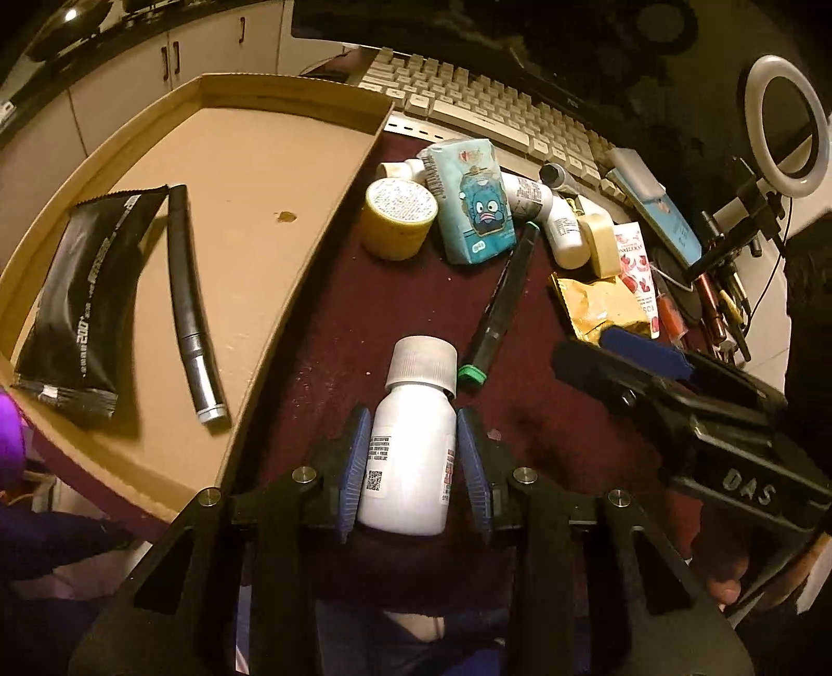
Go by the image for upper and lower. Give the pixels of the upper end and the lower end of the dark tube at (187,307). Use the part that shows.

(177,185) and (217,426)

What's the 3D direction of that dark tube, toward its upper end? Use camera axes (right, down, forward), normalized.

x=-0.45, y=-0.86, z=0.23

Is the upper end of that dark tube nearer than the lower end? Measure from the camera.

no

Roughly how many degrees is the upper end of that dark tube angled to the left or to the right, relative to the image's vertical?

to the left by 9 degrees

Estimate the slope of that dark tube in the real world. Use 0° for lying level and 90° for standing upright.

2 degrees

